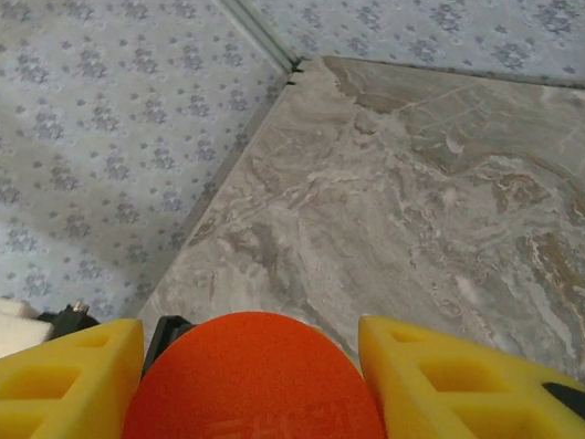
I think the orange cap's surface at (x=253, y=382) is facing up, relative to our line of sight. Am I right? Yes
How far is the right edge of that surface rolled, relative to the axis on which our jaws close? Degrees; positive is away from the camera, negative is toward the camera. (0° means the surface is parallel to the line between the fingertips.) -3
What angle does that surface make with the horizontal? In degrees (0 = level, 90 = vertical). 34 degrees
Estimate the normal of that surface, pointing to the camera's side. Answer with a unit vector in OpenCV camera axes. [0.01, -0.59, -0.81]
